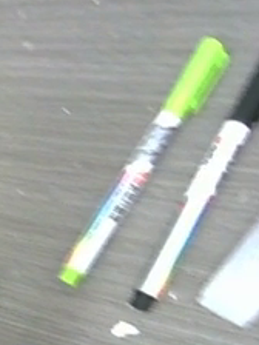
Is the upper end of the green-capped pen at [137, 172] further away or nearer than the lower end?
Further away
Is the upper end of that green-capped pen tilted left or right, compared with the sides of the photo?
Right
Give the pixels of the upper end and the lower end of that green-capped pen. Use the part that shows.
[222, 42] and [65, 282]
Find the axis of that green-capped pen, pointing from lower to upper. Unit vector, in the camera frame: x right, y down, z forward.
x=0.47, y=-0.83, z=0.30
